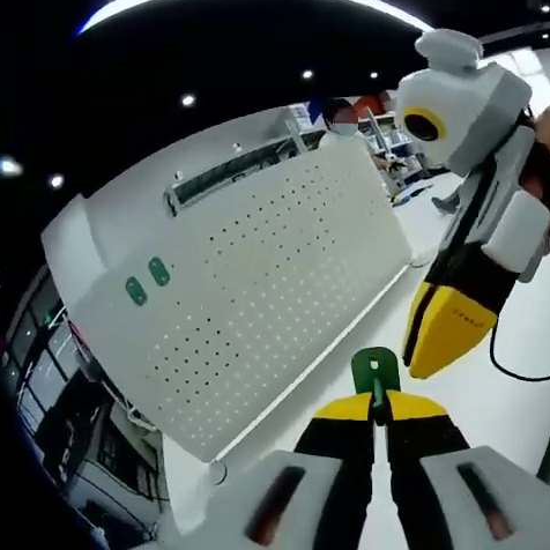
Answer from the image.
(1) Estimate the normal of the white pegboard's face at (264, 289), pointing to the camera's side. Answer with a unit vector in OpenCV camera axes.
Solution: [0.37, -0.01, -0.93]
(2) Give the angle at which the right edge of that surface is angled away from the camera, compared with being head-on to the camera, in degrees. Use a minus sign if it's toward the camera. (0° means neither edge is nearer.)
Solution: 19
